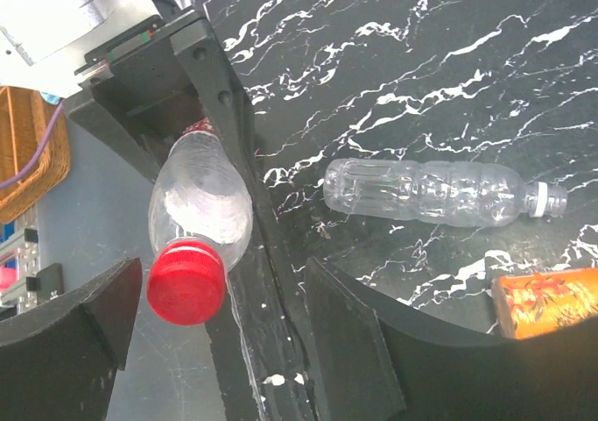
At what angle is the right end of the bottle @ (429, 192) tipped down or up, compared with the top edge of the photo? 4 degrees down
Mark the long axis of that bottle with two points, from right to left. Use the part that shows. (566, 201) and (323, 185)
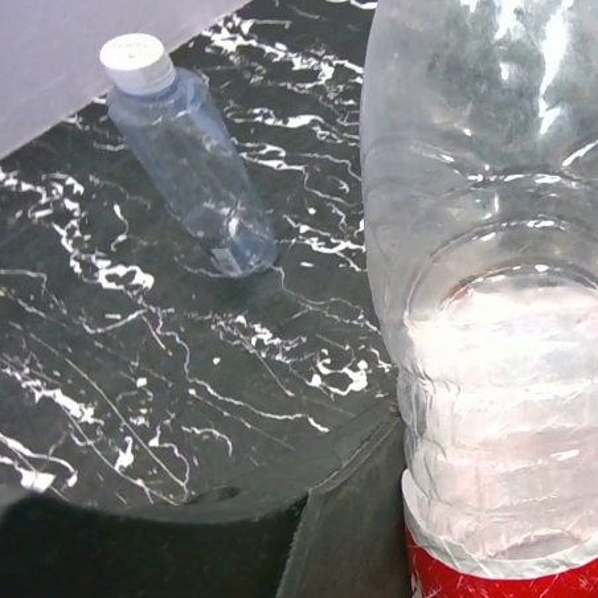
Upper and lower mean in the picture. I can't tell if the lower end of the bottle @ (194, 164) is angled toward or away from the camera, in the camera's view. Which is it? Away
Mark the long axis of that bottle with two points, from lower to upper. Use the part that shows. (257, 272) and (118, 36)
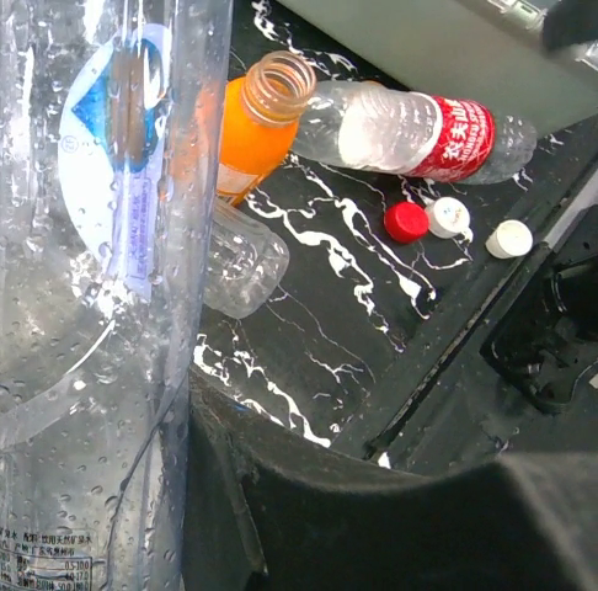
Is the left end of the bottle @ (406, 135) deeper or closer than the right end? Closer
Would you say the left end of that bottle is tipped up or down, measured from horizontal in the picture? Up
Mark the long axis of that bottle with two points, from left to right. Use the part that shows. (303, 113) and (529, 160)
